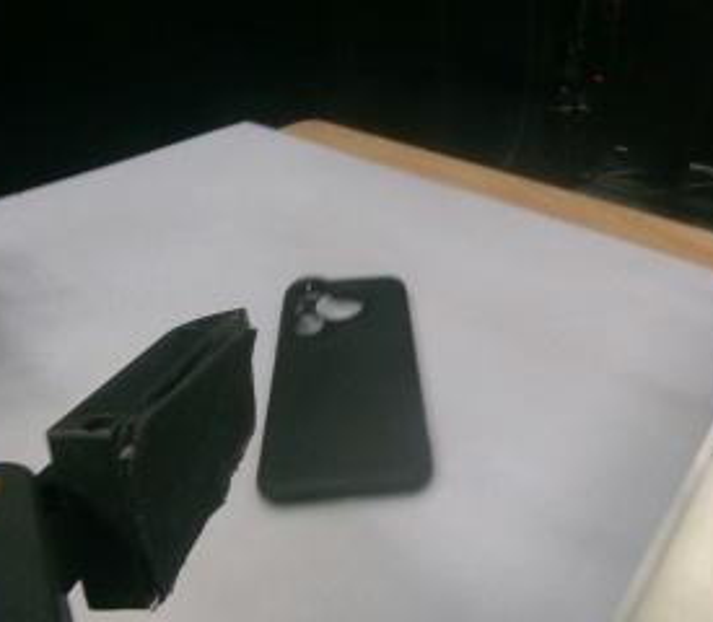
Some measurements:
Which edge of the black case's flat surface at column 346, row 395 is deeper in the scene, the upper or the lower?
Upper
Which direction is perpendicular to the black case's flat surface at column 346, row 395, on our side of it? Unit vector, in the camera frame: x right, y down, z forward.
(-0.08, -0.80, -0.60)
